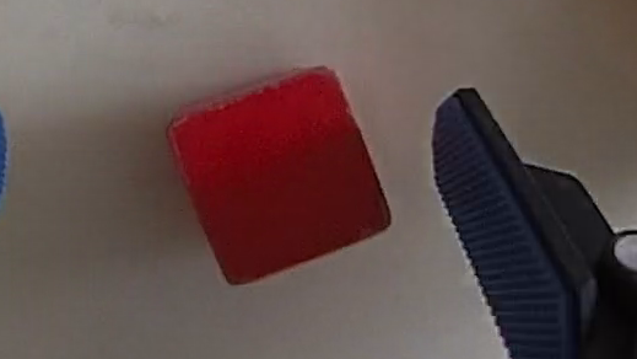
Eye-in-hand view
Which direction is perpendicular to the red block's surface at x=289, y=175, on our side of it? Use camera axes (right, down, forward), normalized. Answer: x=0.15, y=0.15, z=-0.98
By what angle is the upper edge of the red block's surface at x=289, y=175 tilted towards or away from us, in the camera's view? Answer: 9 deg towards us
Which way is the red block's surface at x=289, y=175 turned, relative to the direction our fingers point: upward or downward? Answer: upward
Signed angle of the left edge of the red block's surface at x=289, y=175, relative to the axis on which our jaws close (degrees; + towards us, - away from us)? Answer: 1
